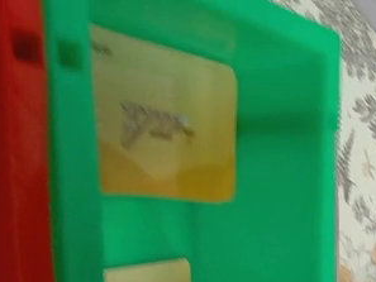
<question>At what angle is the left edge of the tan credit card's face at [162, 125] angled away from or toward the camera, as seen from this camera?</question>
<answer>38° toward.</answer>
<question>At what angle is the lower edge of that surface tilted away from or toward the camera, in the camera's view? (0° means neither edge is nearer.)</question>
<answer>7° toward.</answer>
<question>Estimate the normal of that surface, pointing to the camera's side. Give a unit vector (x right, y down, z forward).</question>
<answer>x=0.65, y=-0.07, z=-0.76</answer>
